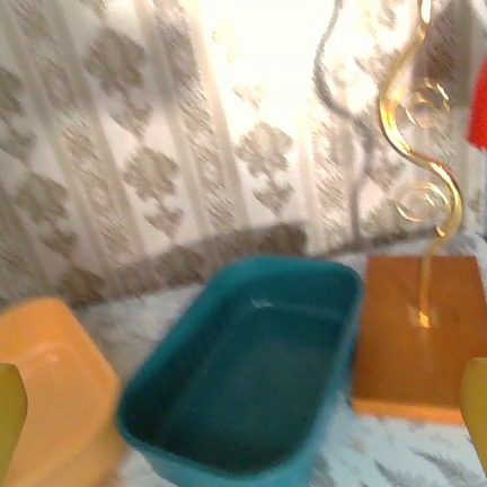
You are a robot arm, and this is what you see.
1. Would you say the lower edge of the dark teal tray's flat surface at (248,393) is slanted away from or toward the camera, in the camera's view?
toward the camera
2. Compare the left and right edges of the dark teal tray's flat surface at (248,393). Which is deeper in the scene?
the left edge
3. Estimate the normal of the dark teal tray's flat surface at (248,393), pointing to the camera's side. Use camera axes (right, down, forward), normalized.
[-0.19, -0.84, -0.51]
